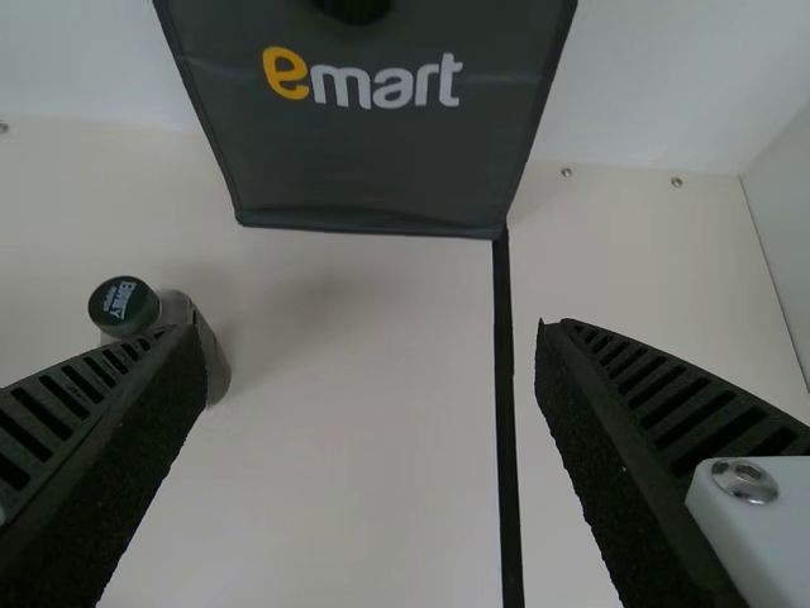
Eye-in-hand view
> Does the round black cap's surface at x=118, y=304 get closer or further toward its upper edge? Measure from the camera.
further
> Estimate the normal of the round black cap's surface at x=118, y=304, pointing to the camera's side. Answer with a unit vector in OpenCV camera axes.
x=0.06, y=-0.42, z=-0.90
